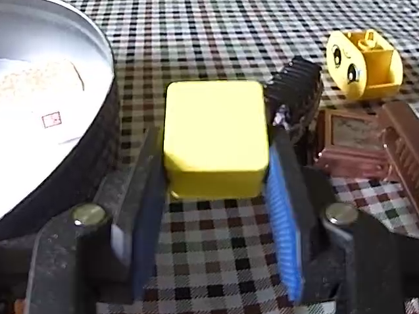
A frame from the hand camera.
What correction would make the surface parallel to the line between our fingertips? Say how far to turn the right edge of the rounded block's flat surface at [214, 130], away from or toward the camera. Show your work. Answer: Normal (right, down, forward): (-0.02, -0.41, -0.91)
Line between the fingertips: (1.00, 0.00, 0.00)
Result: turn it 2 degrees away from the camera
